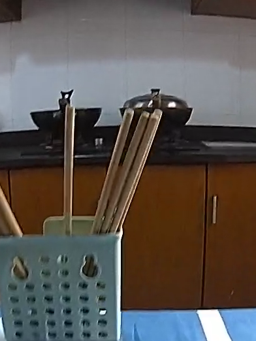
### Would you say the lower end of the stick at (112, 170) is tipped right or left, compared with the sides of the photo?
left

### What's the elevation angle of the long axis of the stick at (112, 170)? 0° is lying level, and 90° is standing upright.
64°

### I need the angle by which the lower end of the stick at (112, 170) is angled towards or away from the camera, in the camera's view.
27° away from the camera

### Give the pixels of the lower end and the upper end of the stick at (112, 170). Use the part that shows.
(94, 233) and (130, 108)

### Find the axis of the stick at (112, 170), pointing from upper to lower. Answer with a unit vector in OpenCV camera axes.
x=-0.27, y=0.86, z=0.43

